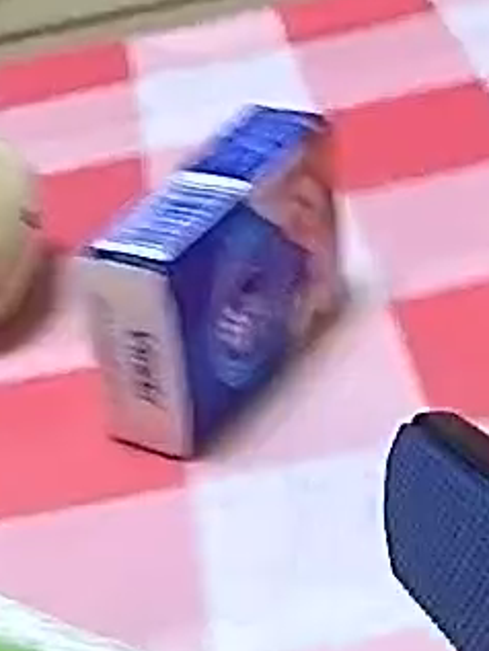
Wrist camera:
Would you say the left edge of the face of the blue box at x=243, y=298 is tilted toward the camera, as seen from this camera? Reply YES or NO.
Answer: YES
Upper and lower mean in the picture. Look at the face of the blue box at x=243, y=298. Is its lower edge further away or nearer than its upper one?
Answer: further away
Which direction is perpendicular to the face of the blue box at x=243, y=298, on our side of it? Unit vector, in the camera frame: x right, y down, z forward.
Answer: [0.83, 0.19, -0.53]
